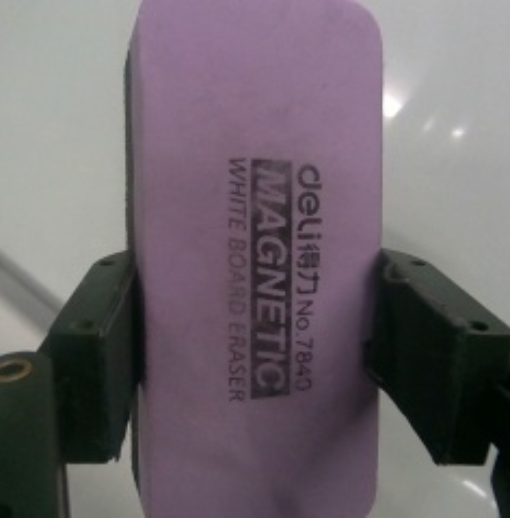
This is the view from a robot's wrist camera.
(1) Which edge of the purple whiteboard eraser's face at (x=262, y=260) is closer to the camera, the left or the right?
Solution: the left edge
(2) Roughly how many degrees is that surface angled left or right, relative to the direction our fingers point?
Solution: 10° right
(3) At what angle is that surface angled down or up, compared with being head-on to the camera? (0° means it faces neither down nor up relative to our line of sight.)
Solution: 4° down
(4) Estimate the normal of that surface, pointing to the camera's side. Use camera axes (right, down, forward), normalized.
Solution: x=0.25, y=0.07, z=-0.97
